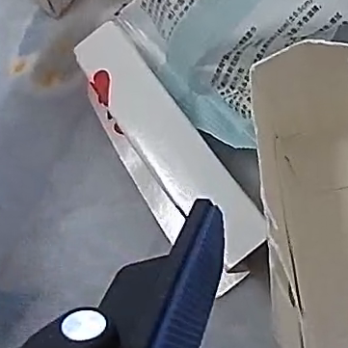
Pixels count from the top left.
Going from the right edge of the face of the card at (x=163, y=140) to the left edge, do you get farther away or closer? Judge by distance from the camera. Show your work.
Normal (right, down, forward): [-0.37, -0.31, -0.88]
Result: Farther away.

